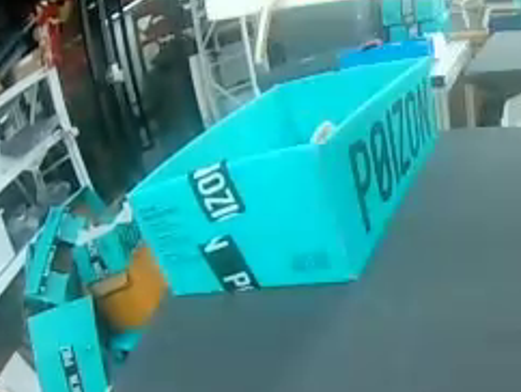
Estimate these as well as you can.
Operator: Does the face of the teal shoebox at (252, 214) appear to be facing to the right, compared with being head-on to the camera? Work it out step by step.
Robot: Normal (right, down, forward): x=-0.45, y=0.47, z=-0.76
Result: Nope.
